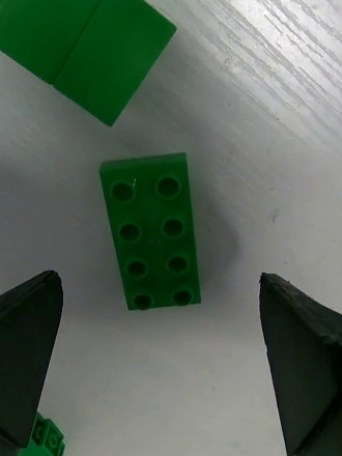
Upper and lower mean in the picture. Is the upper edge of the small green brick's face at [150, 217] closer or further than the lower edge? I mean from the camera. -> closer
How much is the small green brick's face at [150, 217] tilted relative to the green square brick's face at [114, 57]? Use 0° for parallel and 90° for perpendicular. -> 3 deg
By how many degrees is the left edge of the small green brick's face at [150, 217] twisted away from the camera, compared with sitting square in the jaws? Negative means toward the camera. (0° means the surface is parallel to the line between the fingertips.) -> -1
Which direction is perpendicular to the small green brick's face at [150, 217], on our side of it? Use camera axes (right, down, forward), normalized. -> [0.01, 0.45, -0.89]
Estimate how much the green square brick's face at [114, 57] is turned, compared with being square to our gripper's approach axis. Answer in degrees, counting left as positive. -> -4
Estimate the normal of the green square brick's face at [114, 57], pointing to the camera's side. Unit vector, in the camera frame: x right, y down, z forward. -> [0.04, 0.48, -0.88]
